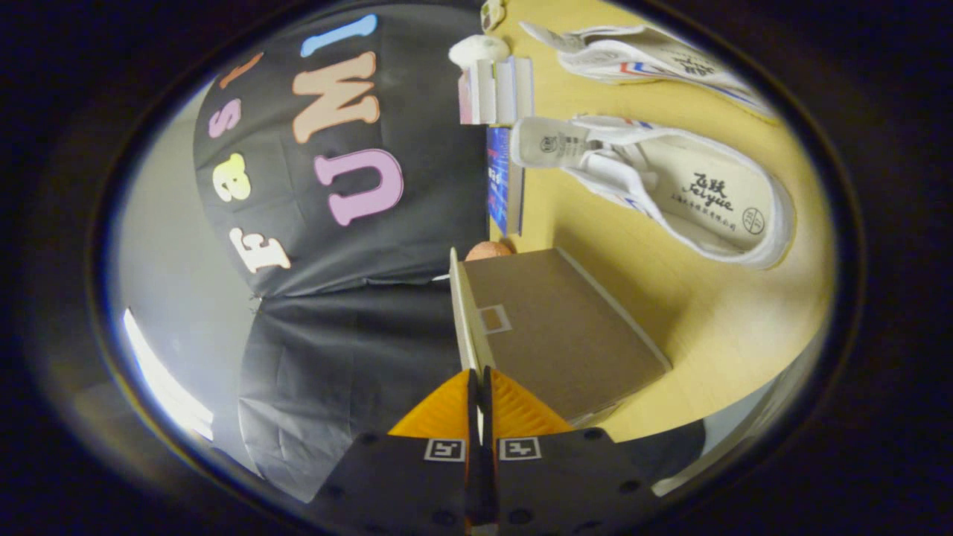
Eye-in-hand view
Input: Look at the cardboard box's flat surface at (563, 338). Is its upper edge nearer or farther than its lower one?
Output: farther
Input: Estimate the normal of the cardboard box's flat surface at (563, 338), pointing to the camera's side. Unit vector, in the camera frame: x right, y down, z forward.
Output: [-0.03, -0.84, -0.55]
